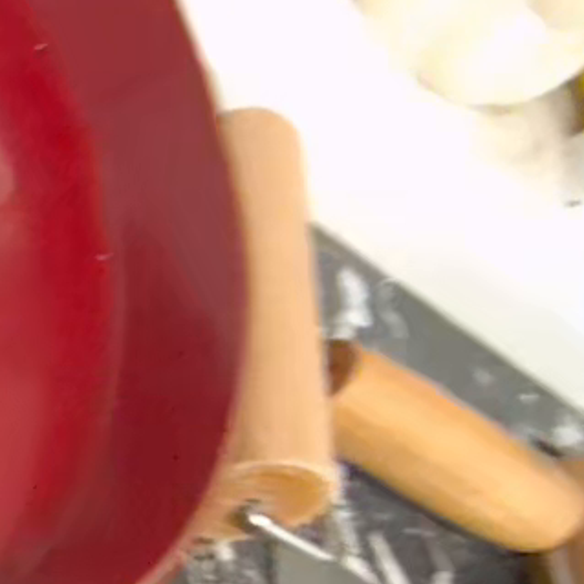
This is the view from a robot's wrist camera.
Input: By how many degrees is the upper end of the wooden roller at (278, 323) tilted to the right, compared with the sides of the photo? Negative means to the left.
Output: -2
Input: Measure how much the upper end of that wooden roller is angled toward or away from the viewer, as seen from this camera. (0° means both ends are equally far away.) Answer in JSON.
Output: {"direction": "away", "degrees": 44}
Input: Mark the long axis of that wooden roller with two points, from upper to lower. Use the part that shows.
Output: (271, 100) and (284, 535)
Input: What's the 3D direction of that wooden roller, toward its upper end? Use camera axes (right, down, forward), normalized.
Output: [-0.09, -0.72, 0.69]
